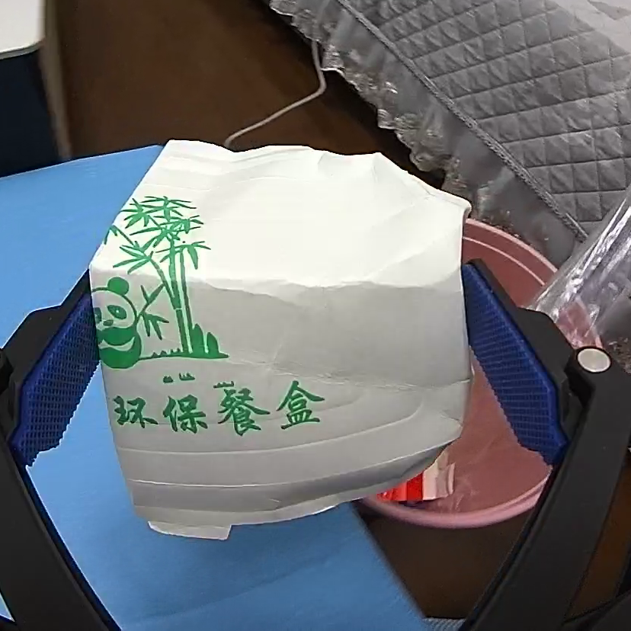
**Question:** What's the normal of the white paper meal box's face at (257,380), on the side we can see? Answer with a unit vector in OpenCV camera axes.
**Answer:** (0.14, 0.26, -0.96)

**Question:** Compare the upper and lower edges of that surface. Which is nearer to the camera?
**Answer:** upper

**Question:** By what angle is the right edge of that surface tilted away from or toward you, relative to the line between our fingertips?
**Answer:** 4 degrees away

